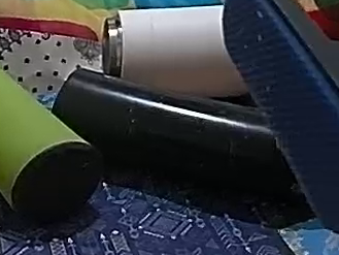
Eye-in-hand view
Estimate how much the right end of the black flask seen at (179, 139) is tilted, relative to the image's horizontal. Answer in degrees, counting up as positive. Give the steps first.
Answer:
Ends: right (303, 175); left (56, 96)
Result: -18
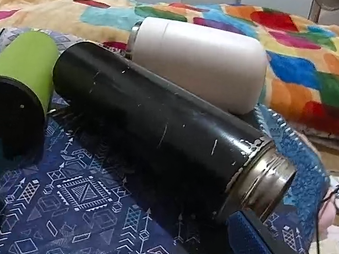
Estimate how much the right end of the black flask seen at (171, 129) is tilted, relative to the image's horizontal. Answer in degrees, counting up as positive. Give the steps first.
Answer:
Ends: right (279, 204); left (58, 58)
Result: -34
